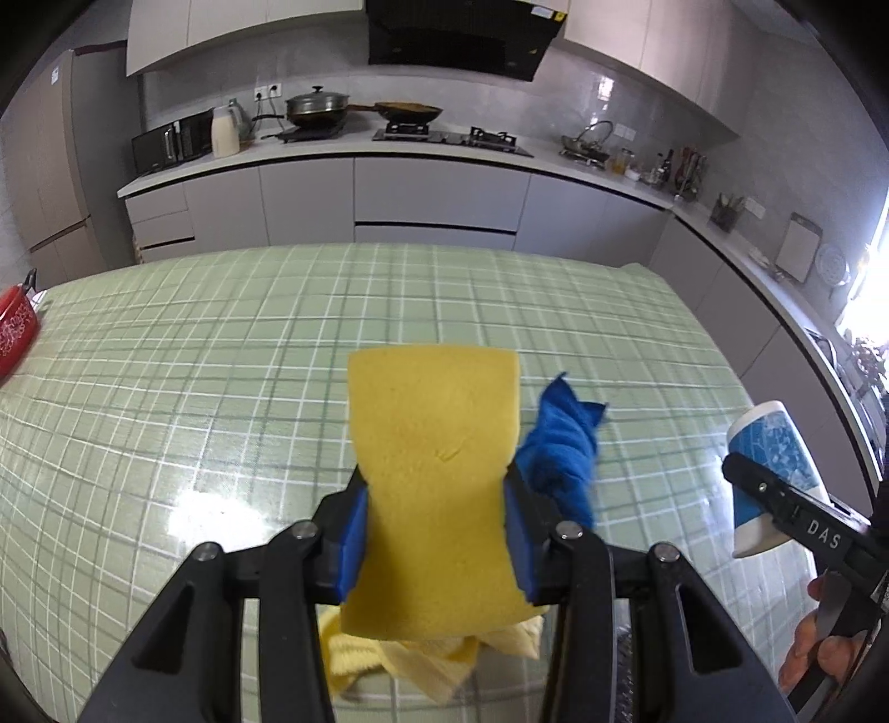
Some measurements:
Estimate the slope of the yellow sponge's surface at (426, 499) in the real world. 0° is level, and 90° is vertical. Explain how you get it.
Normal (right, down, forward): x=0.09, y=-0.40, z=-0.91
Up: x=0.12, y=-0.69, z=-0.71
Result: 20 degrees

